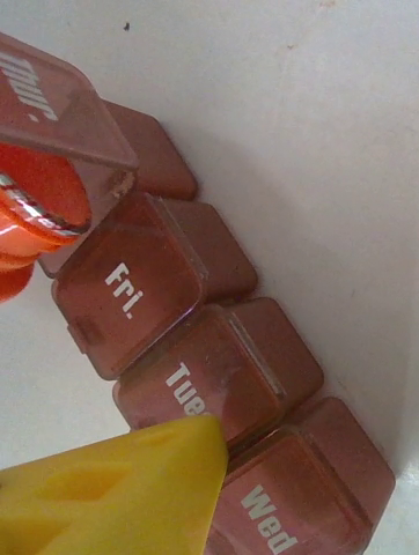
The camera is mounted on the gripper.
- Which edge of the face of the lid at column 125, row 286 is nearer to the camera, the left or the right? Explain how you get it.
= Normal (right, down, forward): (-0.59, 0.07, -0.80)
Result: the right edge
